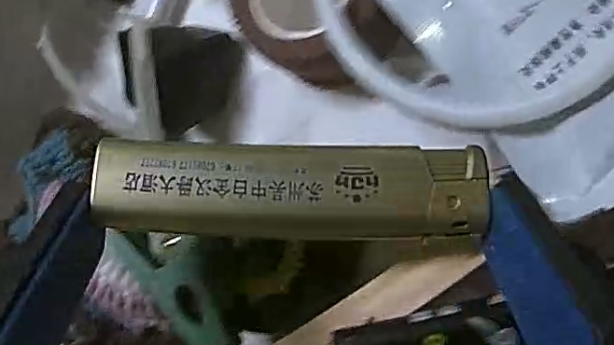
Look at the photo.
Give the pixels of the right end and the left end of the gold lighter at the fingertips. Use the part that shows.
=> [488, 195] and [91, 179]
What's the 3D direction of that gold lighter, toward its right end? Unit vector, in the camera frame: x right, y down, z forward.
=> (1.00, 0.04, 0.01)
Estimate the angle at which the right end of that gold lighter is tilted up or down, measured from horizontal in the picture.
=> Down by 2°
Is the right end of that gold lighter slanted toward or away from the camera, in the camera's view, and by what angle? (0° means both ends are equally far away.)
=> Toward the camera by 1°
